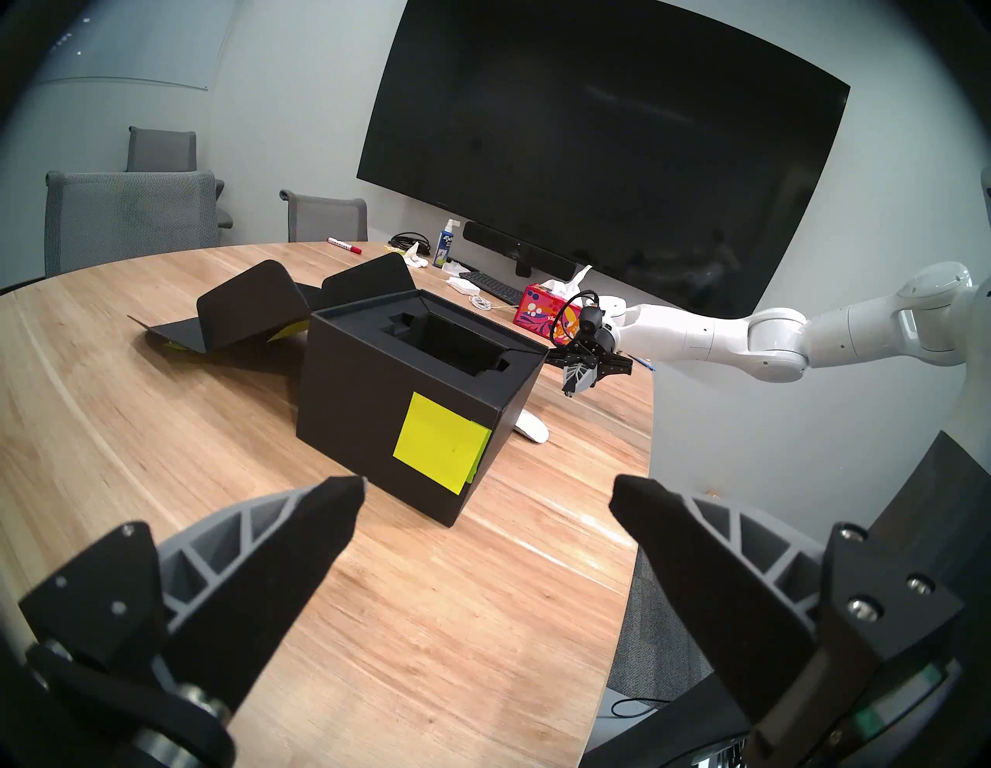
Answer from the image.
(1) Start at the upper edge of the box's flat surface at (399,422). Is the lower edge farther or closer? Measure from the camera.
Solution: farther
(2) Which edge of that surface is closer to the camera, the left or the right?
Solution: the right edge
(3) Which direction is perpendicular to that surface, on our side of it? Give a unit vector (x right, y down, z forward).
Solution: (-0.32, 0.33, -0.89)
